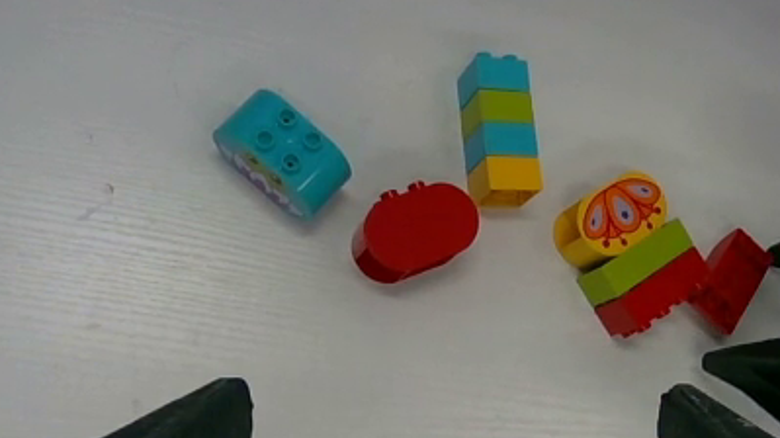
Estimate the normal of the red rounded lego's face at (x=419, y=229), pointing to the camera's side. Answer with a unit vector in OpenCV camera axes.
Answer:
x=0.23, y=-0.28, z=-0.93
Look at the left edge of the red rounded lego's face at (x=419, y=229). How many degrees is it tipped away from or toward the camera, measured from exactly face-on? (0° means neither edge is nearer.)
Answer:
16° toward the camera
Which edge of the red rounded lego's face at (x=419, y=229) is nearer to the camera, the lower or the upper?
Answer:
The lower edge
